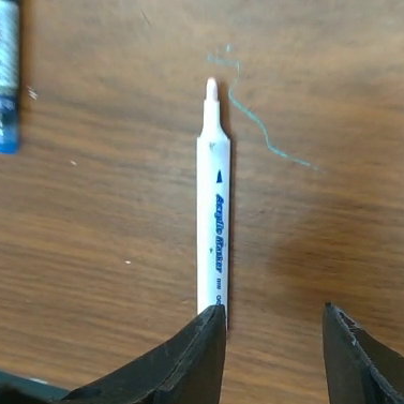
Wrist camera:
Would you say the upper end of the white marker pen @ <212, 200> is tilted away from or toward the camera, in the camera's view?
Toward the camera

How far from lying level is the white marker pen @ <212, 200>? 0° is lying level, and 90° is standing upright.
1°

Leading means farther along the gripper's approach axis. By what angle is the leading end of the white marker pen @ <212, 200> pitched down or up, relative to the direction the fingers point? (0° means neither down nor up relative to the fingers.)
63° up

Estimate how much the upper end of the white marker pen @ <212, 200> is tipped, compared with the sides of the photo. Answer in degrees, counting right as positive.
-1

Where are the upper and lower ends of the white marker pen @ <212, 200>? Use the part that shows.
<210, 78> and <215, 314>

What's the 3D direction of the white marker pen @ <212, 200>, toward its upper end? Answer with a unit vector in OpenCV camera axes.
[-0.02, -0.96, -0.26]

